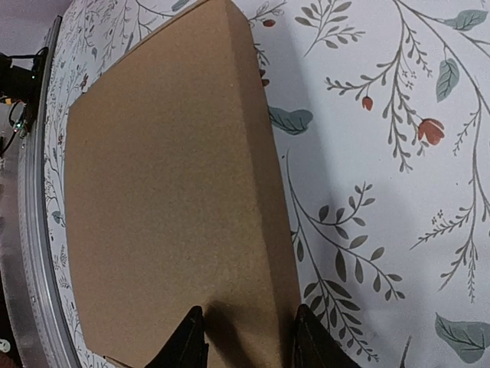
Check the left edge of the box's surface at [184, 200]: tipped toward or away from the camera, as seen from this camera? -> away
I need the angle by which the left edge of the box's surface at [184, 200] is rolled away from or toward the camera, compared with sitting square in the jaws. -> away by 28 degrees
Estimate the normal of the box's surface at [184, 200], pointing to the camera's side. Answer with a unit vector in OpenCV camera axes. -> [-0.48, -0.09, -0.87]
